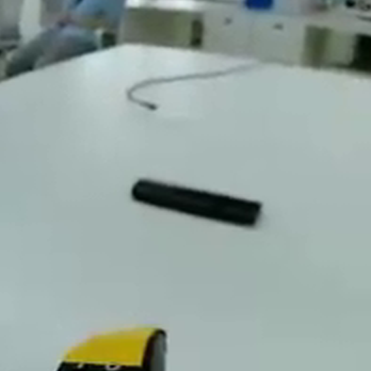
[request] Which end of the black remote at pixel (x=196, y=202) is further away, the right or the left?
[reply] The left end.
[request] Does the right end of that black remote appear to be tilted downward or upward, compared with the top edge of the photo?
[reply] Downward.
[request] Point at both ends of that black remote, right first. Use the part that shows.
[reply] (x=259, y=216) and (x=133, y=187)
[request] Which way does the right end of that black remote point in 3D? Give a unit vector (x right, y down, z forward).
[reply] x=0.91, y=0.19, z=-0.36
